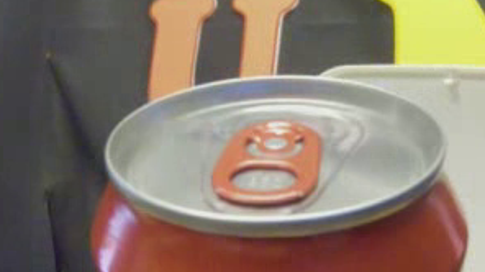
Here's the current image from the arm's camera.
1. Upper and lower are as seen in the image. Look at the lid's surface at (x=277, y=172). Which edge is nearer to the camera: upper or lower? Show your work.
Normal (right, down, forward): (-0.08, -0.85, -0.52)
Result: Lower.
